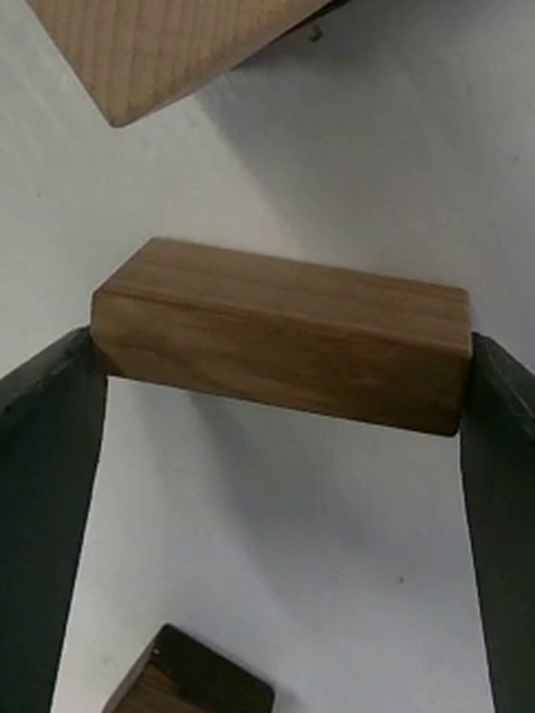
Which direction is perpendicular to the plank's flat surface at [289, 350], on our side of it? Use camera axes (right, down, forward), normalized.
x=-0.21, y=0.44, z=-0.87
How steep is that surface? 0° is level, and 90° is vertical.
2°.
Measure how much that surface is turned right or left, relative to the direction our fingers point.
Left by 10°.
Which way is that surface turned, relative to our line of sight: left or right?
Left.
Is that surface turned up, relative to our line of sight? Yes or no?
No.
